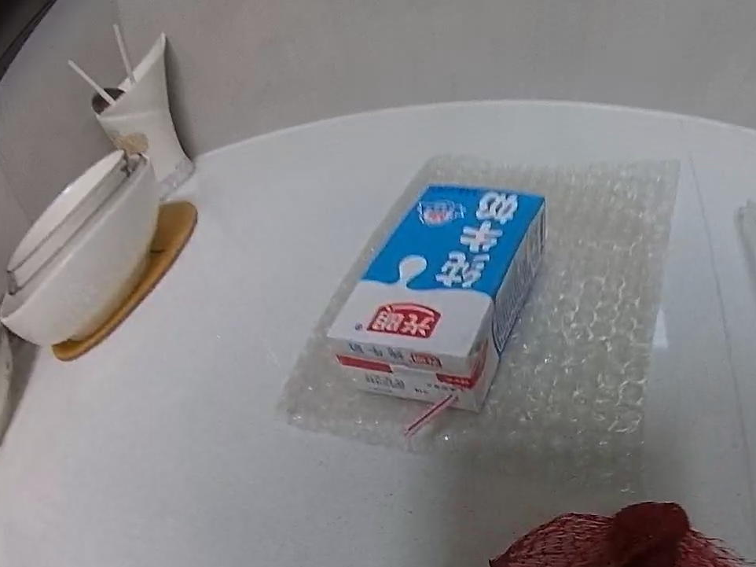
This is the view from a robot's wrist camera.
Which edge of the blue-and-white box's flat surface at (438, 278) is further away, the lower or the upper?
upper
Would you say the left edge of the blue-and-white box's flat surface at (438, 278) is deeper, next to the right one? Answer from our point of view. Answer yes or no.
yes
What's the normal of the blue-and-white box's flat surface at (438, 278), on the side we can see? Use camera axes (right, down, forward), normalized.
(-0.26, -0.71, -0.65)
